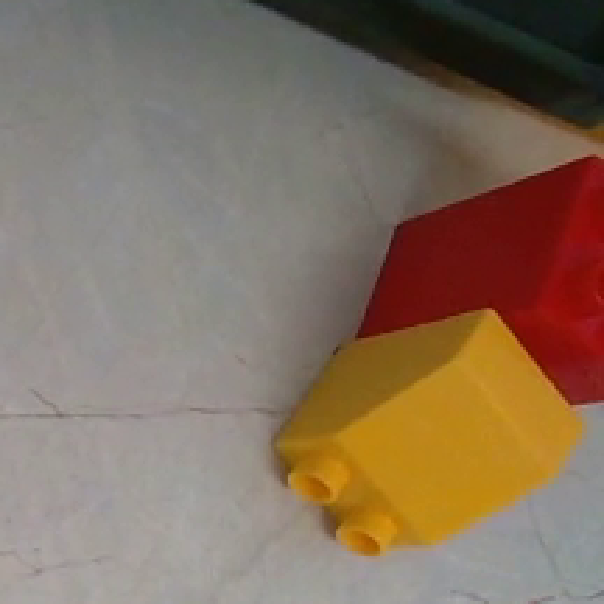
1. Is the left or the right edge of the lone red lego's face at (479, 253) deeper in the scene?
The left edge
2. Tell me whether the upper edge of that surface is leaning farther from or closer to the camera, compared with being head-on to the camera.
Farther from the camera
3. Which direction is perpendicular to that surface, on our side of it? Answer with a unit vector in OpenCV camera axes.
x=-0.67, y=-0.51, z=-0.55
